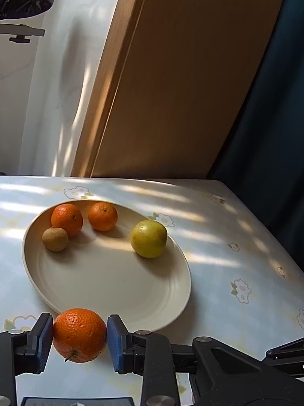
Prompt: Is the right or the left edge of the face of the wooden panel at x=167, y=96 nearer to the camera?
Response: Left.

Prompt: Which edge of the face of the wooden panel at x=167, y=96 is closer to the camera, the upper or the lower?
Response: Upper.

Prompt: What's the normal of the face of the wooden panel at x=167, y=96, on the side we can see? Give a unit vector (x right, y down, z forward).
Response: (0.46, 0.64, -0.62)

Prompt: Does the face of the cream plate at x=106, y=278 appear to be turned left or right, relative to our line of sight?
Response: Right.

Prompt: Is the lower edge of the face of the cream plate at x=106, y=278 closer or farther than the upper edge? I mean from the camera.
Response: Closer.

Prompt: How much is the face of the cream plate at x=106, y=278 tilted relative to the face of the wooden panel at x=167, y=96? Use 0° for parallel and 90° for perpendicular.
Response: 90 degrees.

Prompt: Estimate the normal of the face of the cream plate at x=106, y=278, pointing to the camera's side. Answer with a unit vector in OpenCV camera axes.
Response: (0.37, -0.77, -0.51)

